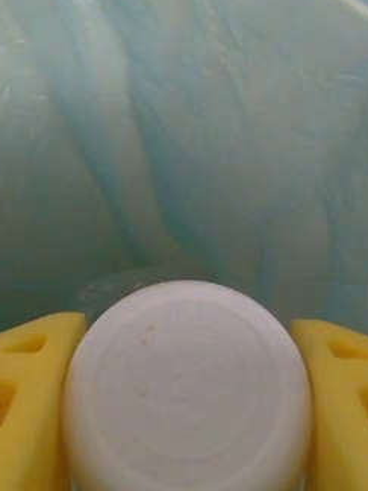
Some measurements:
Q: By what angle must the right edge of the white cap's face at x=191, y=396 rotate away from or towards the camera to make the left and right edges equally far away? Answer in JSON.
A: {"turn": "towards", "degrees": 1}
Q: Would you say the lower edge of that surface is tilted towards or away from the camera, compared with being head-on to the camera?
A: towards
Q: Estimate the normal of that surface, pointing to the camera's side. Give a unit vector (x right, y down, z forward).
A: [0.00, -0.50, -0.86]
